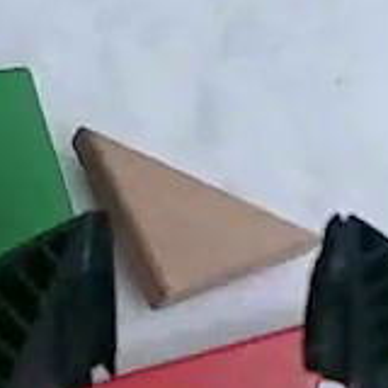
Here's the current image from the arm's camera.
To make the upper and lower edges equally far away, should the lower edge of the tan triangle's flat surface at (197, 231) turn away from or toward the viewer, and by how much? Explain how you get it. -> Normal (right, down, forward): x=0.41, y=-0.23, z=-0.88
Result: Turn it 13° away from the viewer.
